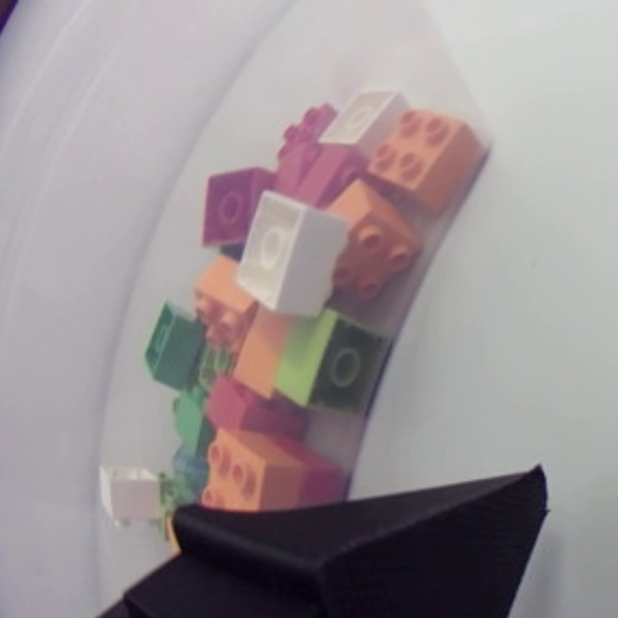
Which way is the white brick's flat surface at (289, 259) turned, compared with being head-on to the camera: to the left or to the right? right
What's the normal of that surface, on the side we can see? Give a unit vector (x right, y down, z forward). (0.62, 0.25, -0.74)
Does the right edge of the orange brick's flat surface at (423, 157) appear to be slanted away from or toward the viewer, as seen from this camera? away
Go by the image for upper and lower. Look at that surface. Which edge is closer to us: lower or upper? upper
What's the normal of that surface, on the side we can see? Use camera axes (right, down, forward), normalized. (0.60, 0.24, -0.76)
